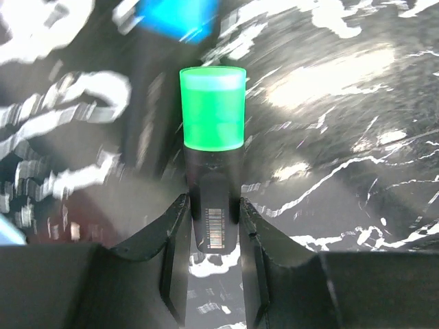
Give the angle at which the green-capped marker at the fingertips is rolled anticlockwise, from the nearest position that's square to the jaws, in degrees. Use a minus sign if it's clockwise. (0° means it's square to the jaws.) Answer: 1
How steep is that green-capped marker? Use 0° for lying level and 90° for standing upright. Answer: 0°
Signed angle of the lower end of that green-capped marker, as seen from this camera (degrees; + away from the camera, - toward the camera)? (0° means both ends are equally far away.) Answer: 34
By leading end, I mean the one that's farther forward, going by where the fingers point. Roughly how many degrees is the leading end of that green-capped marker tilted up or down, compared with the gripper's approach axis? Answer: Up by 71°
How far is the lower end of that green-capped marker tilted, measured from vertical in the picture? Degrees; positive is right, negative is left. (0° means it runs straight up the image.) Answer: 1
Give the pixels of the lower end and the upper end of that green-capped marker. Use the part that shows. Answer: (x=216, y=253) and (x=212, y=66)
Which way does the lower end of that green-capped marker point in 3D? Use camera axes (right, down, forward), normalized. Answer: x=0.01, y=0.86, z=0.51
